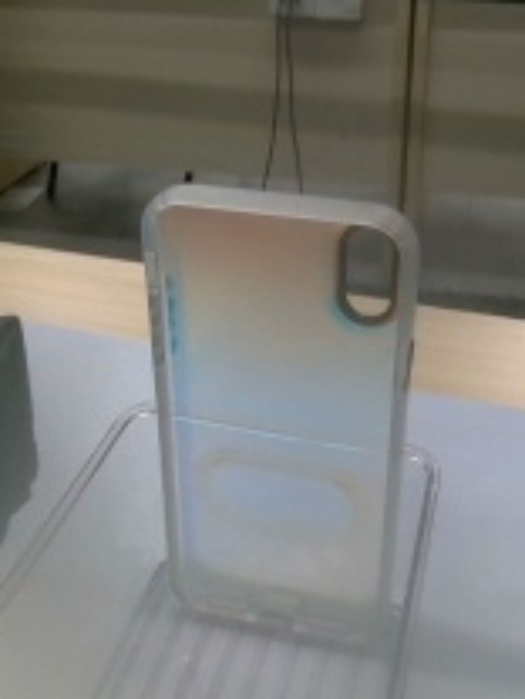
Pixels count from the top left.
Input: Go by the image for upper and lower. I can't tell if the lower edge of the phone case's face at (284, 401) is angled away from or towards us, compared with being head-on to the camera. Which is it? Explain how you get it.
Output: Normal (right, down, forward): x=-0.26, y=0.55, z=-0.80
Result: away
